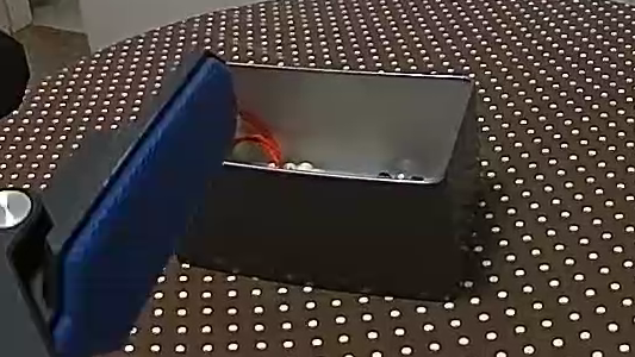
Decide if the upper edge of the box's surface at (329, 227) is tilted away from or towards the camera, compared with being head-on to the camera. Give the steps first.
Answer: Normal (right, down, forward): x=-0.29, y=0.59, z=-0.76
Result: towards
